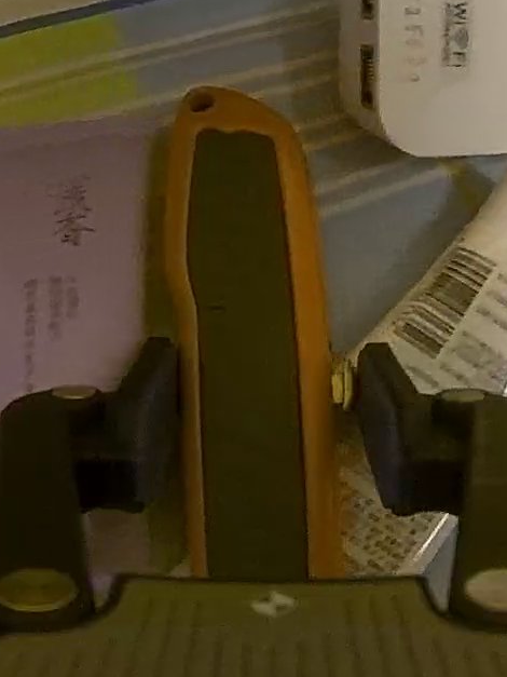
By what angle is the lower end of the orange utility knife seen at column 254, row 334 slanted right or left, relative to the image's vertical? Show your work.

Ends: lower column 267, row 582; upper column 242, row 84
Result: 3 degrees right

